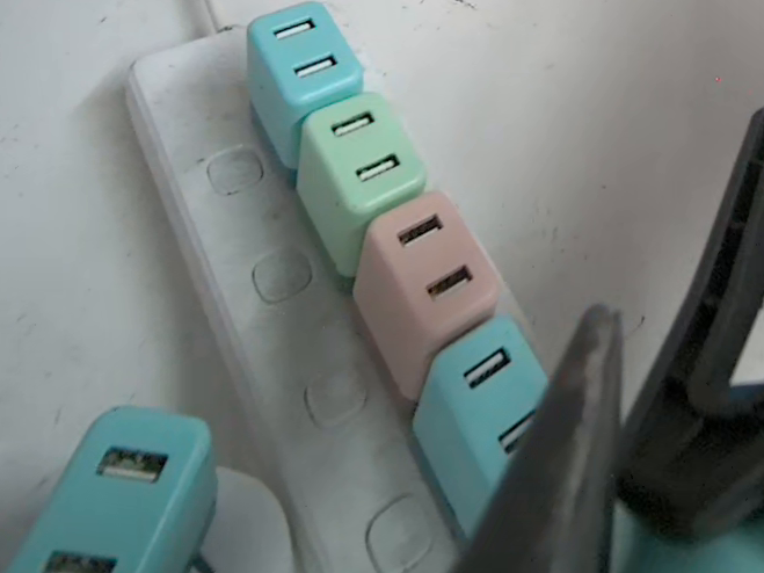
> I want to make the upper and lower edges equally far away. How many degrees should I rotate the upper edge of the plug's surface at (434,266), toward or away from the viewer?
Turn it 28 degrees toward the viewer.
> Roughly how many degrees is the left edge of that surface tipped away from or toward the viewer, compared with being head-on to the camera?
5 degrees toward.
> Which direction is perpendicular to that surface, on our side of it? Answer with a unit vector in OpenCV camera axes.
x=0.04, y=-0.46, z=-0.89
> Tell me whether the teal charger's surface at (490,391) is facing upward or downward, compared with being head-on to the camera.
Up.
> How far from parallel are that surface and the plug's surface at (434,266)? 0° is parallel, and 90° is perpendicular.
1 degree.
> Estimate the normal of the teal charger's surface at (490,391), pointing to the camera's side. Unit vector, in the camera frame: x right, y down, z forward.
x=0.02, y=-0.45, z=-0.89
